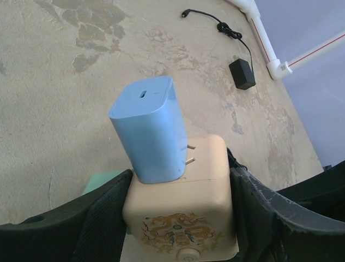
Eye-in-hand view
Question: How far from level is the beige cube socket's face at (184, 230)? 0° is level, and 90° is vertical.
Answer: 68 degrees

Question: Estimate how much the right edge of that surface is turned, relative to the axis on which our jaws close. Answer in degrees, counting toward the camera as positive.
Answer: 0

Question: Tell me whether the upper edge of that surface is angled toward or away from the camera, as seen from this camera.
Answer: Toward

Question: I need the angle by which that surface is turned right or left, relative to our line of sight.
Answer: 4 degrees left

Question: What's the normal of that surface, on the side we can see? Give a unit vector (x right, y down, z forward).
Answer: [-0.10, 0.47, -0.88]

